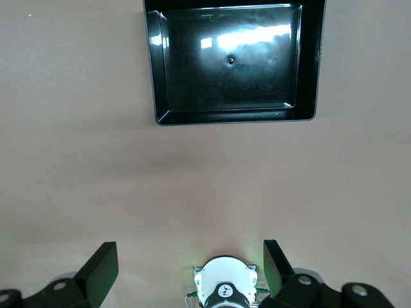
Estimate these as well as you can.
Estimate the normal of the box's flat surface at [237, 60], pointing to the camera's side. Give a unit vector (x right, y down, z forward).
x=-0.05, y=0.33, z=-0.94

